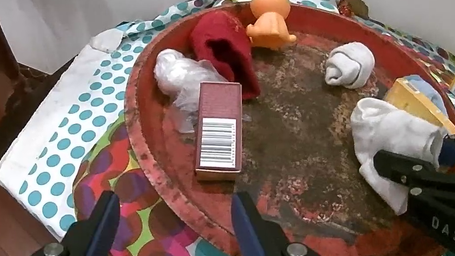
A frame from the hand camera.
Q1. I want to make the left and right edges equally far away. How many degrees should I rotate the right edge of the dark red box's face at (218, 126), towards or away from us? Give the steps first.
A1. Normal (right, down, forward): (0.09, -0.37, -0.93)
Result: Turn it towards us by 4°

